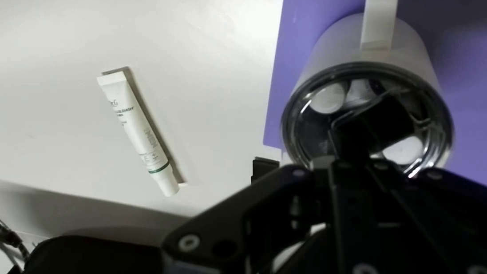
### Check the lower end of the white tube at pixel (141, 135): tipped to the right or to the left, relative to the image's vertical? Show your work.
Ends: lower (174, 193); upper (107, 73)
Result: To the right

